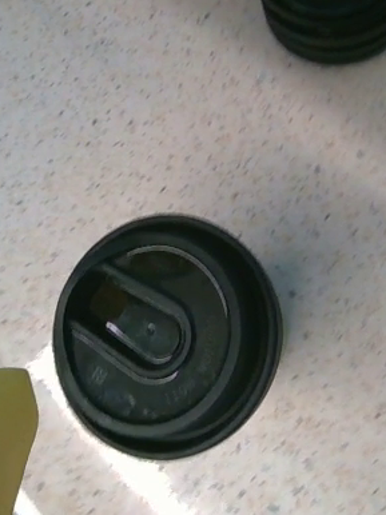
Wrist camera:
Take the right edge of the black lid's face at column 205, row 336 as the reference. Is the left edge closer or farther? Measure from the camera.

Farther

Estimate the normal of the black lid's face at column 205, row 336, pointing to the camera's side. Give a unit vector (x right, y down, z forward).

[-0.34, -0.18, -0.93]

